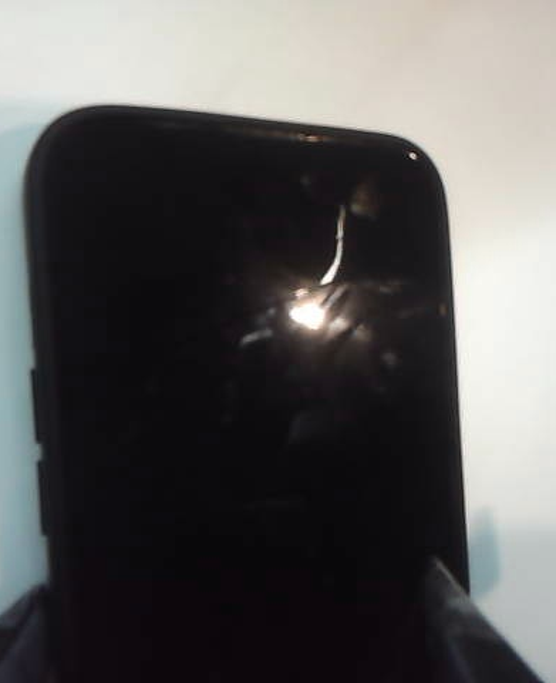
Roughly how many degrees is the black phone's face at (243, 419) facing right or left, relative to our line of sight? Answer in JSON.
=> {"direction": "right", "degrees": 22}
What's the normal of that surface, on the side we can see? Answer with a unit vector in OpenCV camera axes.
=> (0.43, -0.05, -0.90)
